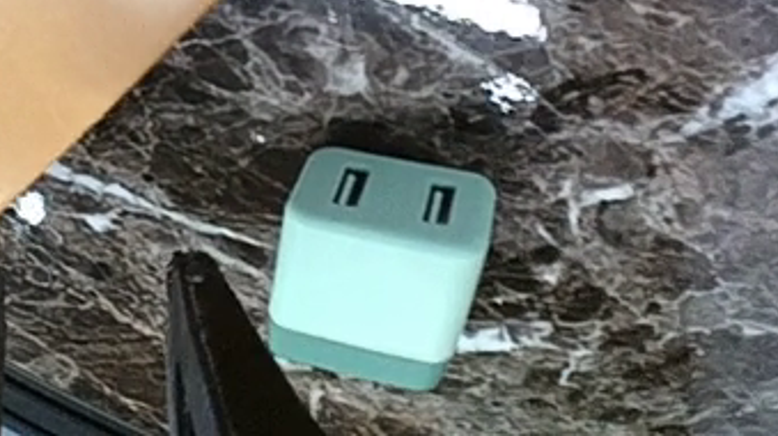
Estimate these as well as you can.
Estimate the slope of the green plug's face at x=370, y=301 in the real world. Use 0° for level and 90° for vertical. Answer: 3°
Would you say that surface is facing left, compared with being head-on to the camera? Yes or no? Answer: Yes
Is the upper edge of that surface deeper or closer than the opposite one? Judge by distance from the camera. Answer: Closer
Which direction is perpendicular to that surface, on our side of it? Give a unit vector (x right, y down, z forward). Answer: (-0.19, 0.61, -0.77)
